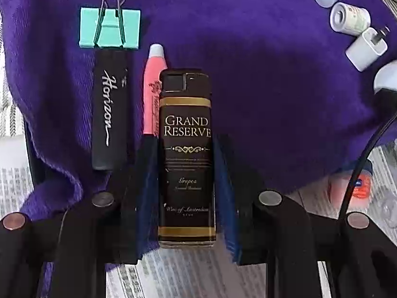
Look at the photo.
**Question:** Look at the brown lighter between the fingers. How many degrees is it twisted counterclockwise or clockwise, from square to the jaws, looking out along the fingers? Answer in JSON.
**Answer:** {"direction": "CCW", "degrees": 3}

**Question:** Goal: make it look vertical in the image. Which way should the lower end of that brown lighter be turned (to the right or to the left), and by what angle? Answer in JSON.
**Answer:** {"turn": "left", "degrees": 2}

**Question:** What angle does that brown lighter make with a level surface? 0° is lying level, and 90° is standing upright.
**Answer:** 4 degrees

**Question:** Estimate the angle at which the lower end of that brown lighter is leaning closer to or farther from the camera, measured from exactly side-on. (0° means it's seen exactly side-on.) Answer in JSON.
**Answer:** {"direction": "closer", "degrees": 11}

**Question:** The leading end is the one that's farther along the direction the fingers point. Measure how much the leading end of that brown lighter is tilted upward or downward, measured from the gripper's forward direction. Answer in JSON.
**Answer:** {"direction": "up", "degrees": 47}

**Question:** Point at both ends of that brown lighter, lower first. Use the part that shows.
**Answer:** 188,245 and 181,67

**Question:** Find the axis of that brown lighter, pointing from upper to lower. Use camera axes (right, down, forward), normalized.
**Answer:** [0.05, 0.98, -0.20]

